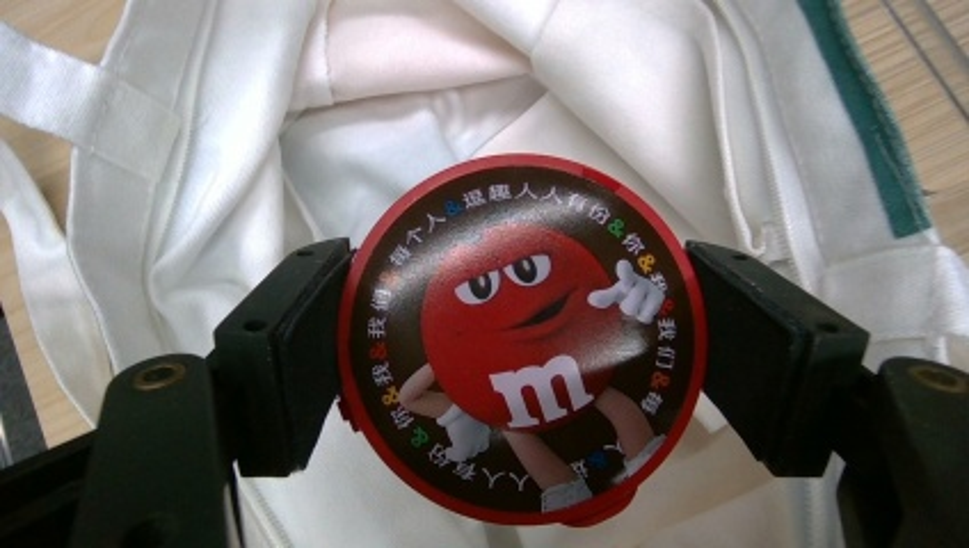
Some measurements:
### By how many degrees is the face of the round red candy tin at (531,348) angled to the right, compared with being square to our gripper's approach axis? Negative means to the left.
0

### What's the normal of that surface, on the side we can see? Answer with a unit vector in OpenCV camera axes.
[0.00, -0.13, -0.99]

